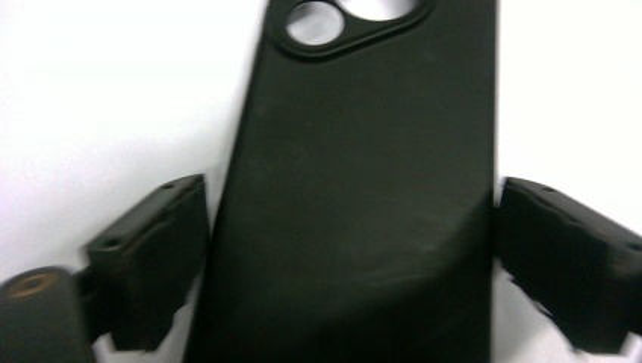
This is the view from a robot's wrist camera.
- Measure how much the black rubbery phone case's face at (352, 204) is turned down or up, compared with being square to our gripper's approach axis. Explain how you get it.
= Normal (right, down, forward): [0.00, -0.18, -0.98]
Fingers: [0.00, -0.30, 0.95]
Result: up by 28°
